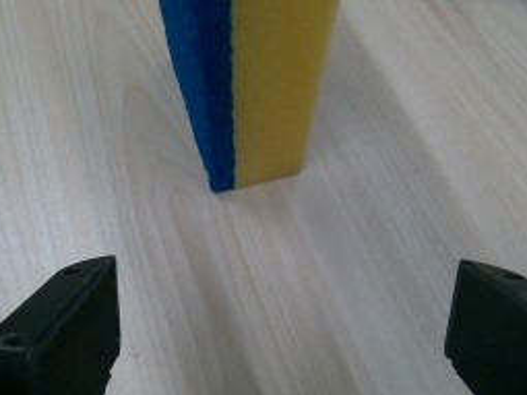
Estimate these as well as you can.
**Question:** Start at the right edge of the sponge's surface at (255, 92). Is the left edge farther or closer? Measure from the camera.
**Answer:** Closer.

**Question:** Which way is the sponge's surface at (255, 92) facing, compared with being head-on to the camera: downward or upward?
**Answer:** Down.

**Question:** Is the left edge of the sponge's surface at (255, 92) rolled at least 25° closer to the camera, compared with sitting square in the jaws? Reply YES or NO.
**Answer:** NO

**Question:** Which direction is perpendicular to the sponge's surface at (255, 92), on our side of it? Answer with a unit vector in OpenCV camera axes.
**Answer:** x=0.27, y=0.86, z=-0.44

